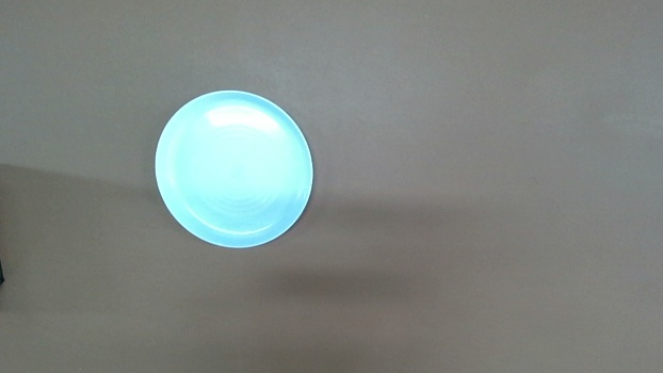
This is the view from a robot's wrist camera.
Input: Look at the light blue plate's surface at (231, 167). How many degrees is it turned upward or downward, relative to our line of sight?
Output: Downward by 4 deg.
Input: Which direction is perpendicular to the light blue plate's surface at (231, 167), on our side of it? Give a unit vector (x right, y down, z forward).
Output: (0.02, 0.11, -0.99)
